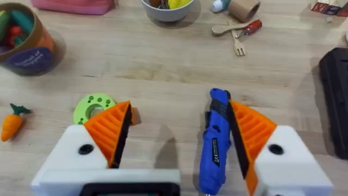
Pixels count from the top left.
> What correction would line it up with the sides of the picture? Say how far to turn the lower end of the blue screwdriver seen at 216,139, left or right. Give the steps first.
Ends: lower 211,195; upper 220,88
Result: Turn it right by 5 degrees
